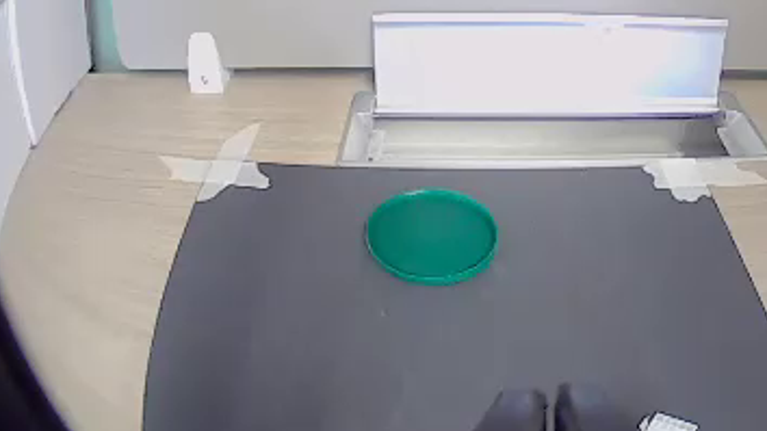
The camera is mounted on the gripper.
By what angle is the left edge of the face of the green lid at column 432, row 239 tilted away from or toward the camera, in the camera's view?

4° away.

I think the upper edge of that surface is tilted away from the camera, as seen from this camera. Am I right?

Yes.

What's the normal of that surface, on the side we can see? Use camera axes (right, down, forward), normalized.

x=-0.10, y=-0.73, z=-0.68

